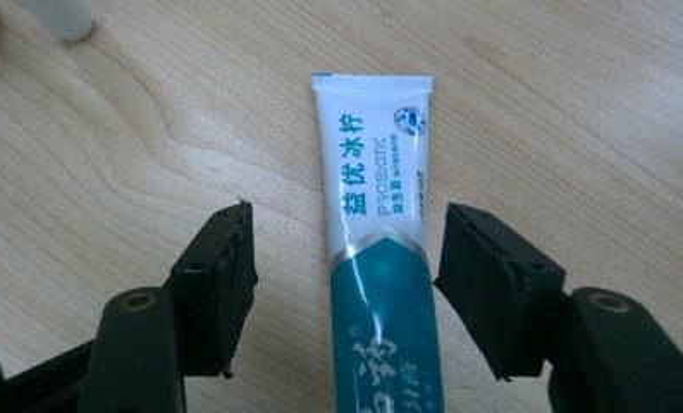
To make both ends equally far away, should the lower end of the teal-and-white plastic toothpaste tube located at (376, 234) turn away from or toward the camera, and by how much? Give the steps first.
Ends: lower (385, 412); upper (367, 68)
Axis, upper to lower (right, down, forward): (0.02, 0.94, -0.33)
Result: turn it away from the camera by 18 deg
